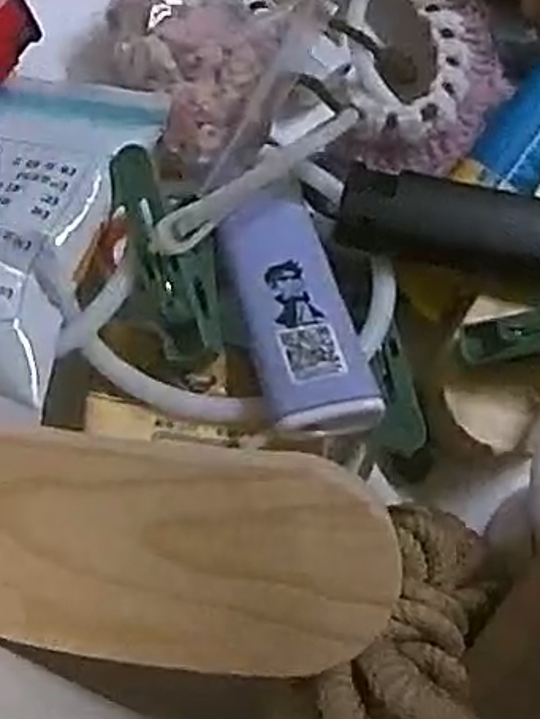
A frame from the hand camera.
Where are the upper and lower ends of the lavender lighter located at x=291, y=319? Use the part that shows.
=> x=249, y=197 and x=336, y=438
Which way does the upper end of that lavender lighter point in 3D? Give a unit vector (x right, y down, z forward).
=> (-0.25, -0.81, 0.53)
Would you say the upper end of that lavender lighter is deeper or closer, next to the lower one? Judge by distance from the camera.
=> Deeper.
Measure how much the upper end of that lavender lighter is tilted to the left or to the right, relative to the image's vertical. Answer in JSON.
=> {"direction": "left", "degrees": 20}
